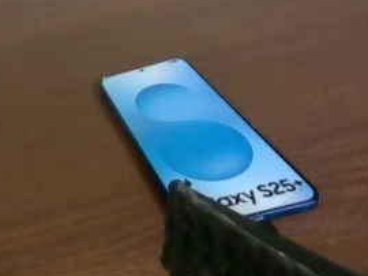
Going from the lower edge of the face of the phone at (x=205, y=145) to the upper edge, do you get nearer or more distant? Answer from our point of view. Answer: more distant
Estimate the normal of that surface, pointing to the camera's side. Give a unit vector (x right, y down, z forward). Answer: [-0.01, -0.72, -0.69]
